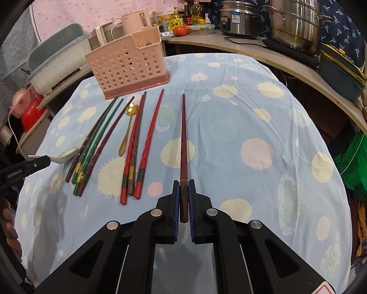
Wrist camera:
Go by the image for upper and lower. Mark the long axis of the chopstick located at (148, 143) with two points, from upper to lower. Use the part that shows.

(163, 89) and (137, 199)

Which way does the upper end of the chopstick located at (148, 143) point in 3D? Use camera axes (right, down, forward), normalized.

x=0.03, y=-0.79, z=0.62

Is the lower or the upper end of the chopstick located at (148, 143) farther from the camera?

upper

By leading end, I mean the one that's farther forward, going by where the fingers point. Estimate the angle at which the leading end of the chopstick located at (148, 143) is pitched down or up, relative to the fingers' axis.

up by 38°

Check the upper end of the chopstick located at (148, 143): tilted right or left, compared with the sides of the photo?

right

